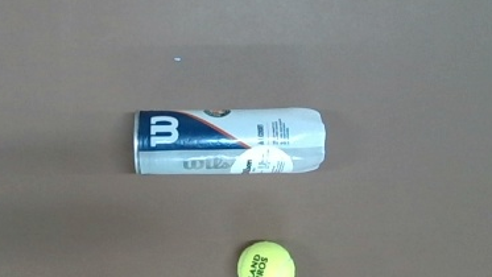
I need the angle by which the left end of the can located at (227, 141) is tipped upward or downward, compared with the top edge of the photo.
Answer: 1° downward
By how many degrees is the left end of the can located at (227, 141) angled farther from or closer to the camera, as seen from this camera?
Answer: 8° closer to the camera
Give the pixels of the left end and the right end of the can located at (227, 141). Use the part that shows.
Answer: (133, 143) and (325, 139)
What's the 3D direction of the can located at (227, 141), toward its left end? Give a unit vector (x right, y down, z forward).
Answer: x=-0.99, y=0.02, z=-0.16
